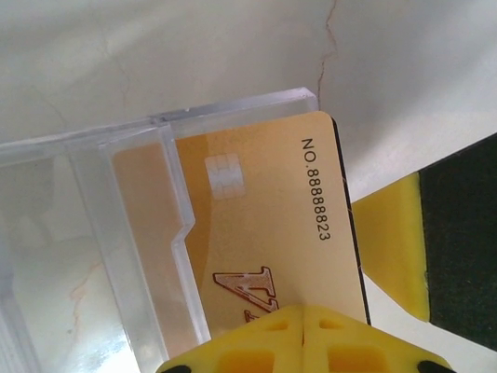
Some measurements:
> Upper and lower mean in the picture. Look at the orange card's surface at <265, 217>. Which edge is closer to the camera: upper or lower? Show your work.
Normal (right, down, forward): (-0.21, 0.18, -0.96)
Result: upper
